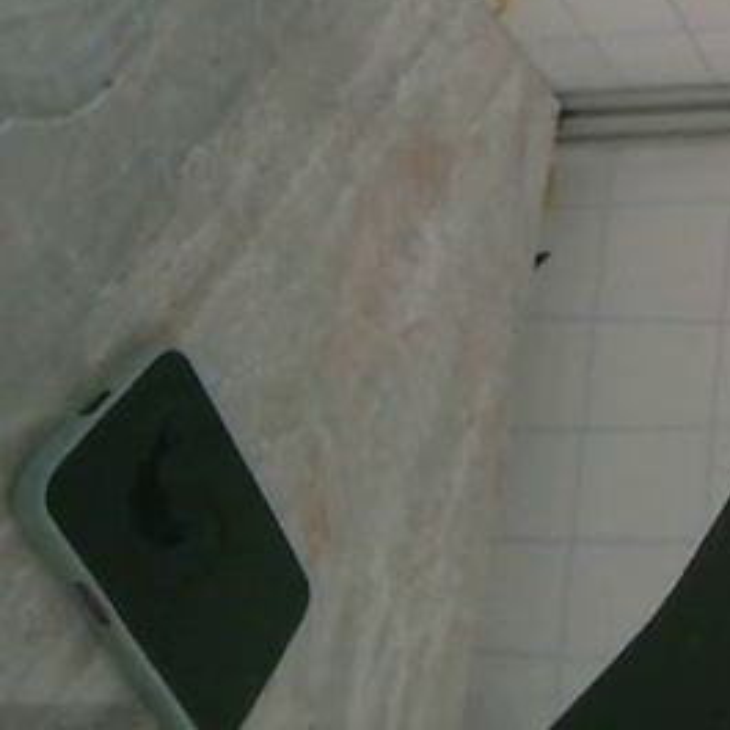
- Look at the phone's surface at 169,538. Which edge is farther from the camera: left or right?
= Right.
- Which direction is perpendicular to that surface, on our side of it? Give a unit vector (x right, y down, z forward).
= [0.84, 0.03, -0.53]
